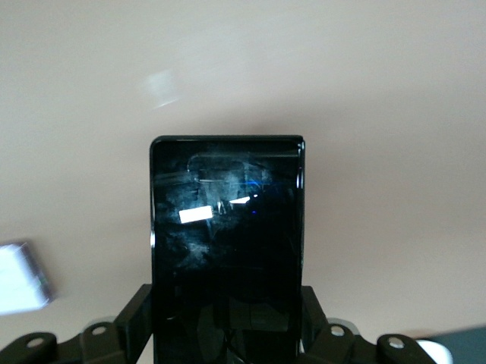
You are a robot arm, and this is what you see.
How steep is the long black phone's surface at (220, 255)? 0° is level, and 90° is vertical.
16°
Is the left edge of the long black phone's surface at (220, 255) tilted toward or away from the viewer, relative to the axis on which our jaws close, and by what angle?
4° away
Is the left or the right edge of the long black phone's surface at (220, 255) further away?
left
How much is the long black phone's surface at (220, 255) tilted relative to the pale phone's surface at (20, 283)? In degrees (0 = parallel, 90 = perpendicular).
16°
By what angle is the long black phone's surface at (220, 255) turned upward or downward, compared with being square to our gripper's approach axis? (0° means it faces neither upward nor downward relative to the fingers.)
2° up
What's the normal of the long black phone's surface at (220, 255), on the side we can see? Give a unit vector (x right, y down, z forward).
[-0.07, 0.05, -1.00]
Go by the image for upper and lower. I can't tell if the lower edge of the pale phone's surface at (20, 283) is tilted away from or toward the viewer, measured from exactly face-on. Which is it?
away
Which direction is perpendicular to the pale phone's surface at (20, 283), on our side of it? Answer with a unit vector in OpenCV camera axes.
[-0.01, 0.31, -0.95]
